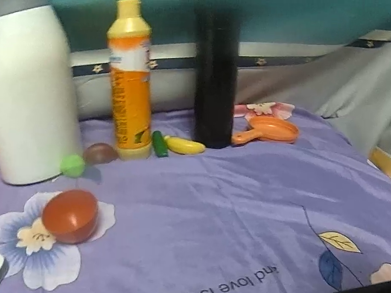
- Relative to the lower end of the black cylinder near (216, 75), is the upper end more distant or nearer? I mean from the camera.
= Nearer
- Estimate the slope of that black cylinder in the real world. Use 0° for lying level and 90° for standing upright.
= 87°
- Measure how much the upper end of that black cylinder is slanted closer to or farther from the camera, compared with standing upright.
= 3° farther
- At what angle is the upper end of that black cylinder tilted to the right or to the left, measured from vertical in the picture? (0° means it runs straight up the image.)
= 3° right
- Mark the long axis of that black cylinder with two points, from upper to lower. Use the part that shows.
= (219, 4) and (212, 148)
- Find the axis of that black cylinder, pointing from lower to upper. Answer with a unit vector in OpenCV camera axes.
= x=0.02, y=-0.91, z=-0.42
